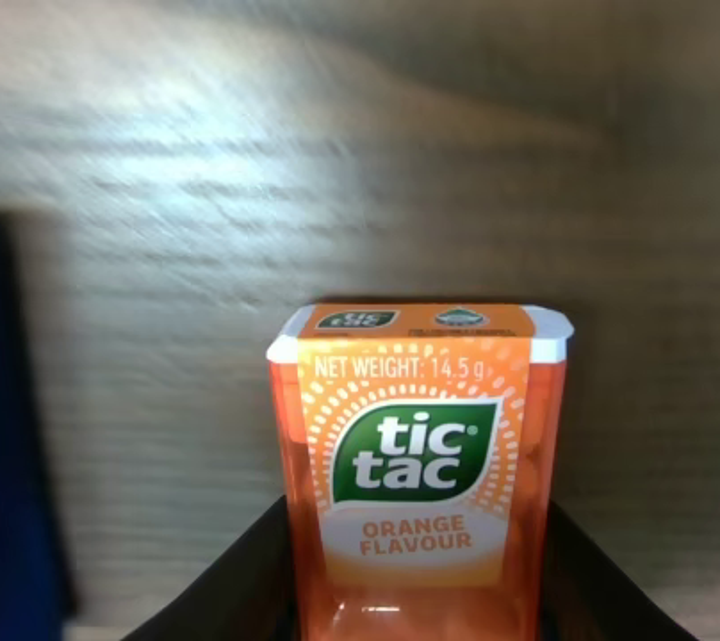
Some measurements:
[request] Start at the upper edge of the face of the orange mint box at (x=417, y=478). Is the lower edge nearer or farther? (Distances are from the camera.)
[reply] Farther
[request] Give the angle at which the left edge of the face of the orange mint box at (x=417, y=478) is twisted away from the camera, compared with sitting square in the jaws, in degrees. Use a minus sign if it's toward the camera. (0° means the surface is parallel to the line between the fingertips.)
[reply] -5
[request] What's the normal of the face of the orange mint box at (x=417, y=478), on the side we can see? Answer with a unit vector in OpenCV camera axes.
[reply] (-0.07, 0.19, -0.98)
